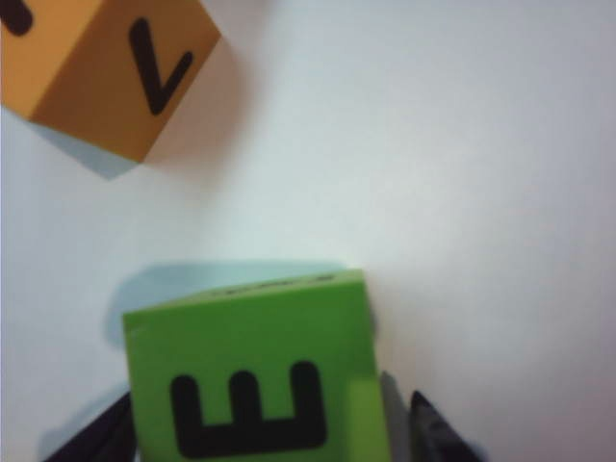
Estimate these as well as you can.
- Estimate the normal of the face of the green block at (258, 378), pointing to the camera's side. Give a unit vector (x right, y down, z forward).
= [-0.13, -0.02, -0.99]
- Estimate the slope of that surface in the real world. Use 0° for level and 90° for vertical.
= 1°
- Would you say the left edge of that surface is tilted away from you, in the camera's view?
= yes
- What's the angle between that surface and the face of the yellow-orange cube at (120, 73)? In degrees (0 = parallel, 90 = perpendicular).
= 90°
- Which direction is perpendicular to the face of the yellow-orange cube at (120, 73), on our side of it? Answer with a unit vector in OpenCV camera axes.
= [0.83, 0.54, -0.12]
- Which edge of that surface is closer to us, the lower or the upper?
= the upper edge
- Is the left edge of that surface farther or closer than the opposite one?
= closer
